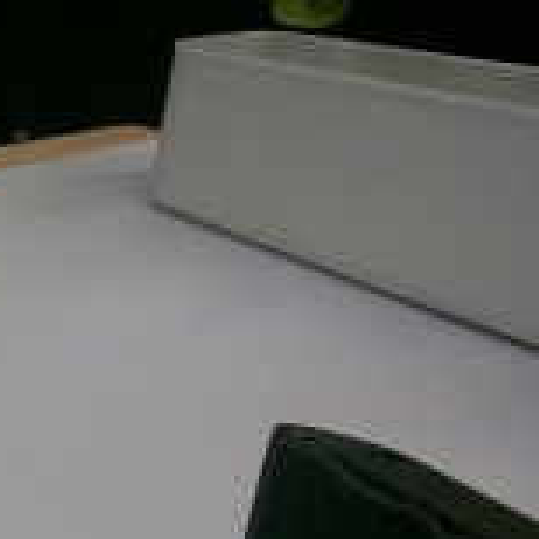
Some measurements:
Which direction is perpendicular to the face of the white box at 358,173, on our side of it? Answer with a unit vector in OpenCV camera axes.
x=-0.55, y=0.20, z=-0.81
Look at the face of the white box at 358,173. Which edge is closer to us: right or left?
the right edge
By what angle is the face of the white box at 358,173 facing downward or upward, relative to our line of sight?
8° downward
